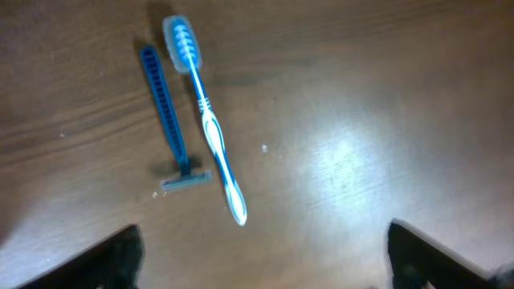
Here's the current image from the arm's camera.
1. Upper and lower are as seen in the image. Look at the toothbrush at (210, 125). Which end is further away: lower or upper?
Lower
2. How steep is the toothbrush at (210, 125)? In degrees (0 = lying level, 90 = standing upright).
8°
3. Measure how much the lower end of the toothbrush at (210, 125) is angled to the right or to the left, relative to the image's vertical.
19° right
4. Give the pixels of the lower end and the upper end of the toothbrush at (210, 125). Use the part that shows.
(244, 225) and (172, 15)
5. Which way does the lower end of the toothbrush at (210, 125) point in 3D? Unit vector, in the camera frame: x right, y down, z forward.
x=0.20, y=0.82, z=0.53
